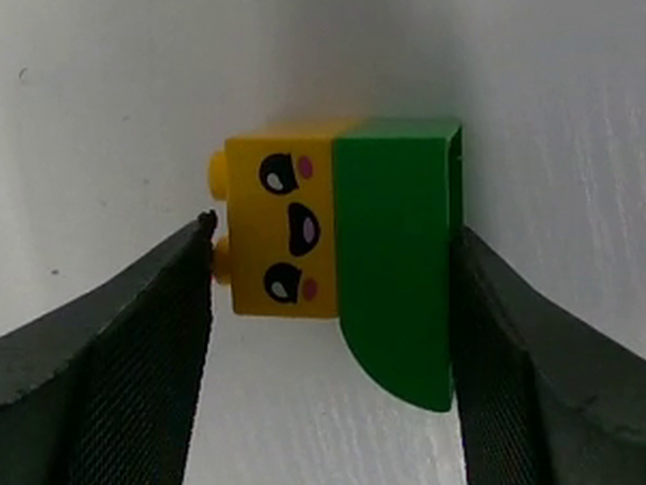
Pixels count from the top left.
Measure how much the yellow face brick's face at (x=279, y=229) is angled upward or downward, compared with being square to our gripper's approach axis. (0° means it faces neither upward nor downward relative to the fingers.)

40 deg up

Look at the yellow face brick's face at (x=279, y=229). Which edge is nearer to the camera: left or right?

Right

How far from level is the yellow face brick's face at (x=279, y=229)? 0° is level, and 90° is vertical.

4 deg

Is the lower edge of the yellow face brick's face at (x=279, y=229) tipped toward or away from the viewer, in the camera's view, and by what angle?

17 deg away

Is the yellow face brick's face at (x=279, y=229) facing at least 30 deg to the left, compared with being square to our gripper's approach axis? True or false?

False

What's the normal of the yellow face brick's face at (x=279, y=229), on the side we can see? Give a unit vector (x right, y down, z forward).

x=-0.27, y=0.29, z=-0.92

